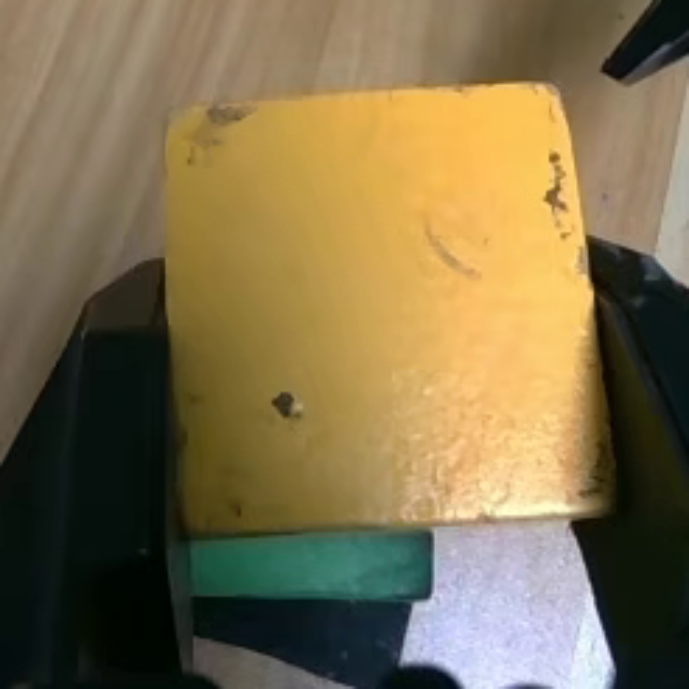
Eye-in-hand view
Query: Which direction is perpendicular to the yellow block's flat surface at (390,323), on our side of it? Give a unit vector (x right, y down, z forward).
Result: (0.00, -0.23, -0.97)
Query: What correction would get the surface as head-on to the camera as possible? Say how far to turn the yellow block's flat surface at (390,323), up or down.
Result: Turn it down by 15 deg.
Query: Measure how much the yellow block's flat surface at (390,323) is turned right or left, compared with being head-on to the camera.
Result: Right by 3 deg.
